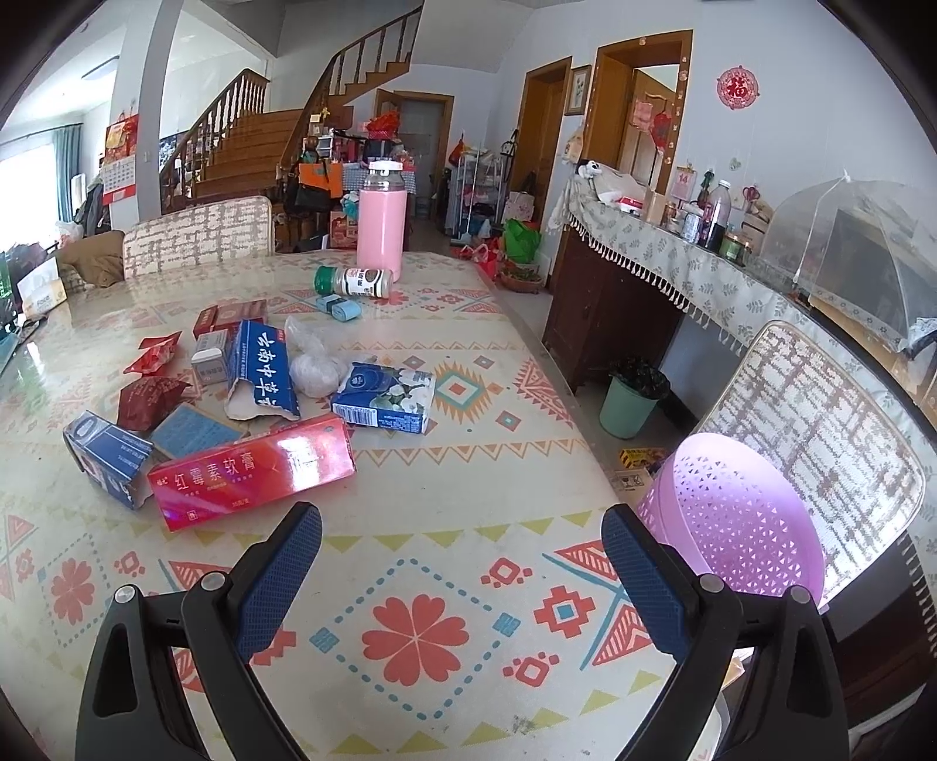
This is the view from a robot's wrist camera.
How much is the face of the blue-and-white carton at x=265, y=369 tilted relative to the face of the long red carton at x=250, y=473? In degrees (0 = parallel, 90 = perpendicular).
42°
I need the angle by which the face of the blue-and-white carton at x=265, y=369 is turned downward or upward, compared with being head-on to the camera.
upward by 41°
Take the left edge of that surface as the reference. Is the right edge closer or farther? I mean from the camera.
farther
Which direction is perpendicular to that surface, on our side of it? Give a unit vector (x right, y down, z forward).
[0.53, -0.63, -0.58]
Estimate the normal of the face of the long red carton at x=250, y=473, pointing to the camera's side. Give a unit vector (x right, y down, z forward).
[0.54, 0.04, -0.84]
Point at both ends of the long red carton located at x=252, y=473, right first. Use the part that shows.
x=352, y=442 and x=155, y=503
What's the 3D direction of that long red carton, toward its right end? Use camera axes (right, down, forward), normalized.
[0.82, -0.22, 0.52]
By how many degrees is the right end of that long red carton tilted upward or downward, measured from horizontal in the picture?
upward by 17°
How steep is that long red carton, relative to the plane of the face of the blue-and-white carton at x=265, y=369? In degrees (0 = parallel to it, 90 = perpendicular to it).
16°
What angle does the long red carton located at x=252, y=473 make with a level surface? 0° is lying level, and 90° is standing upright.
1°
